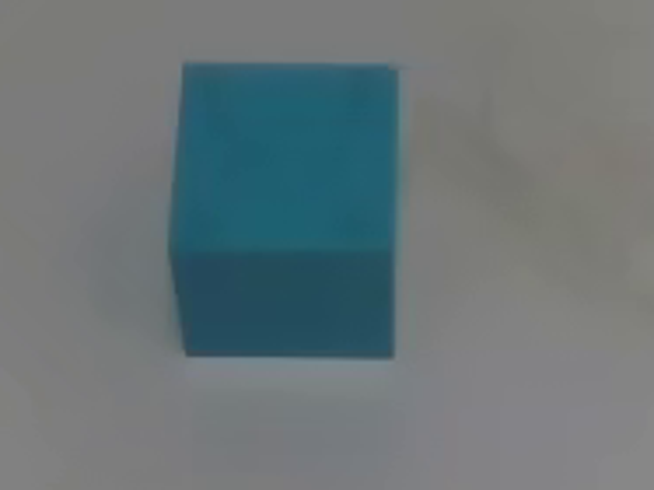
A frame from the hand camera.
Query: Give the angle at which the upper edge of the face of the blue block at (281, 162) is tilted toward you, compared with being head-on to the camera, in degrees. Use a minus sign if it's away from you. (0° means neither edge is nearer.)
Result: -33
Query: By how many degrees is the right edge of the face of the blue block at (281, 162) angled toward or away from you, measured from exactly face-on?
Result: 1° toward
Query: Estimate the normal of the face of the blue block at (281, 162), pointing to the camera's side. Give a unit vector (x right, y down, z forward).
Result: [0.00, -0.51, -0.86]
